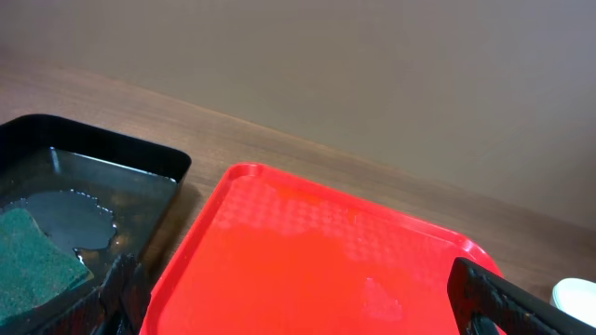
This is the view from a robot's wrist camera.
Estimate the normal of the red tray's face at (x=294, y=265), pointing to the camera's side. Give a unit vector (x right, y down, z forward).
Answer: [0.32, -0.82, -0.48]
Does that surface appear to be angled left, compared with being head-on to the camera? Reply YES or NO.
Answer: NO
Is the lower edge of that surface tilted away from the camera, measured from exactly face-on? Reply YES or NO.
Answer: NO
